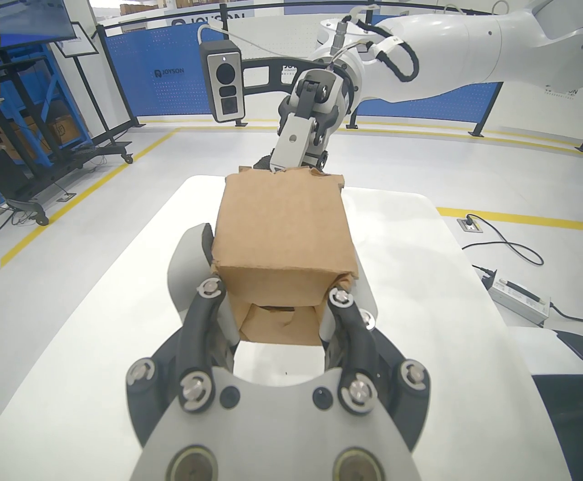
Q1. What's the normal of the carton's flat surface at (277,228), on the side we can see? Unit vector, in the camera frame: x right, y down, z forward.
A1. (0.10, -0.57, -0.82)

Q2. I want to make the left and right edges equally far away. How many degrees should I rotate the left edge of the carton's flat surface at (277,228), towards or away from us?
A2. Turn it 3° away from us.

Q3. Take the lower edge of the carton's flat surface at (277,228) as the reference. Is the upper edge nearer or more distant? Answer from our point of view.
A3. More distant.

